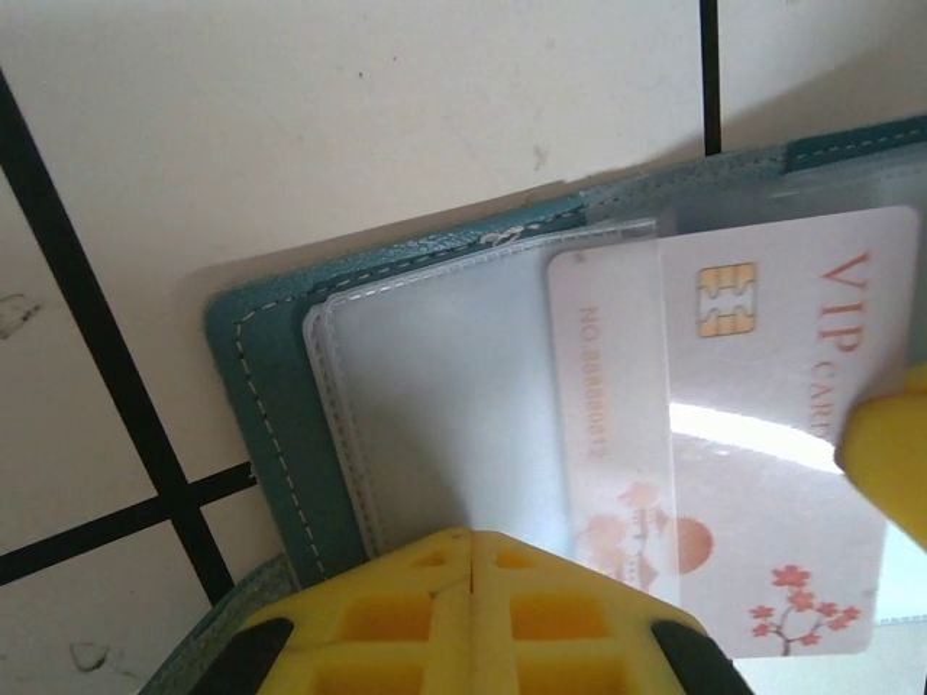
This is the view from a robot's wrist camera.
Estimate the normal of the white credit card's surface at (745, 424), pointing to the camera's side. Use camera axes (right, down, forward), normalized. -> [-0.03, 0.34, -0.94]
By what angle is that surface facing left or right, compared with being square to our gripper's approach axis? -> 2 deg left
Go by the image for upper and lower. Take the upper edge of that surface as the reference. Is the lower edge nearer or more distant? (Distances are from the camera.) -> more distant
